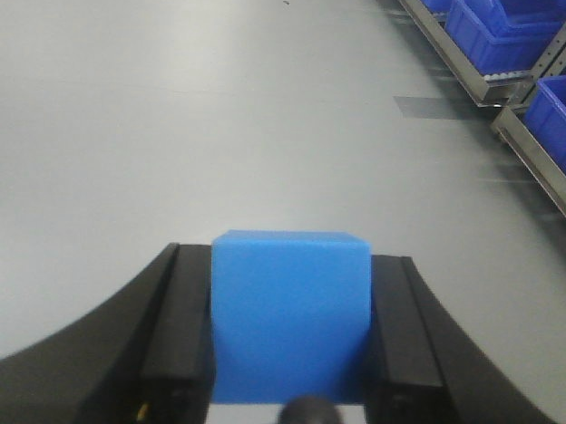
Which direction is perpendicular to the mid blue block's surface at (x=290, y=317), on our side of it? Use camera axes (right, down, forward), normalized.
(0.05, 0.12, -0.99)
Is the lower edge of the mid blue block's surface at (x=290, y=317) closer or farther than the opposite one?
Farther.
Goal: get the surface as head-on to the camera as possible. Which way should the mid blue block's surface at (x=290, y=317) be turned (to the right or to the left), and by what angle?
Turn it to the left by 4 degrees.
